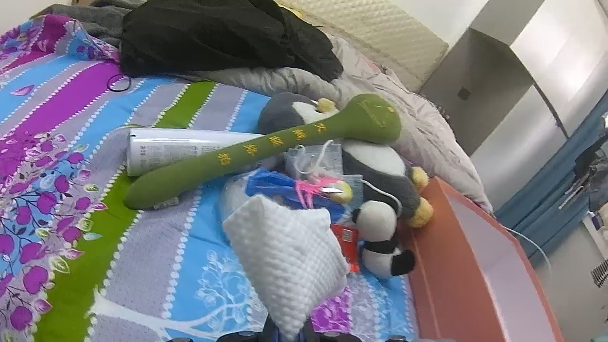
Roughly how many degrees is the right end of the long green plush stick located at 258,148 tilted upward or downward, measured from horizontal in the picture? Up by 18°
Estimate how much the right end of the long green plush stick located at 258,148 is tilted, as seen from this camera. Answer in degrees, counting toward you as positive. -33
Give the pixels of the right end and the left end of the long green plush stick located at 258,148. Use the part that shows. 397,111 and 124,201
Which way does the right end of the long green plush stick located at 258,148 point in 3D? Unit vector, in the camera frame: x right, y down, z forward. (0.79, -0.30, 0.54)
